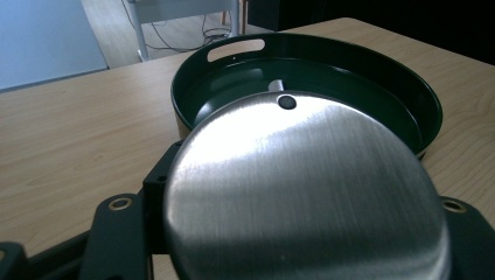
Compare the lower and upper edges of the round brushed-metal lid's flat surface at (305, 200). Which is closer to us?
lower
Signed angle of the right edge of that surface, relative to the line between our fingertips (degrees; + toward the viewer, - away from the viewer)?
3
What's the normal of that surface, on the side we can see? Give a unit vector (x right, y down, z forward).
[-0.06, -0.57, -0.82]
